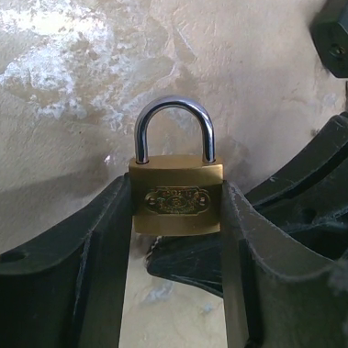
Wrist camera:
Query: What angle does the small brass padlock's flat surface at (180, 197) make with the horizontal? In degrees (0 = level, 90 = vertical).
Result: 44°
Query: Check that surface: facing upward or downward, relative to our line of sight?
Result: down
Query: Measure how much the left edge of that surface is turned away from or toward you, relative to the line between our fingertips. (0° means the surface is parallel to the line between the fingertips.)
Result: away by 2°
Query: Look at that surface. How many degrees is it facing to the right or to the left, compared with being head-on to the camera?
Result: left by 4°
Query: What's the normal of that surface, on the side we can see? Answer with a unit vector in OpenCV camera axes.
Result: [-0.07, 0.48, -0.88]
